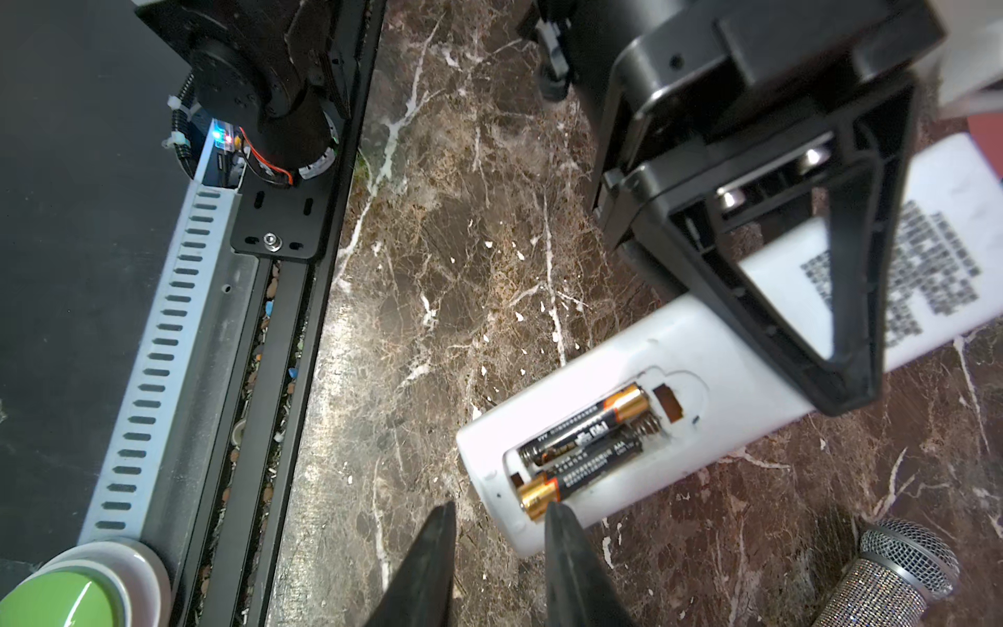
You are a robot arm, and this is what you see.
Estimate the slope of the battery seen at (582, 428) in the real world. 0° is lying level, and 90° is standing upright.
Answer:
22°
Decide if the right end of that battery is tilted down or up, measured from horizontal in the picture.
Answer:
Up
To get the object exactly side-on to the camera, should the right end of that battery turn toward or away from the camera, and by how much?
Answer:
Turn it away from the camera by 5°
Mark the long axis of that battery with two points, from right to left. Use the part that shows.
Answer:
(645, 393) and (522, 462)
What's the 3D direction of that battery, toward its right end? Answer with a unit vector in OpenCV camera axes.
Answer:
[0.85, -0.51, -0.14]
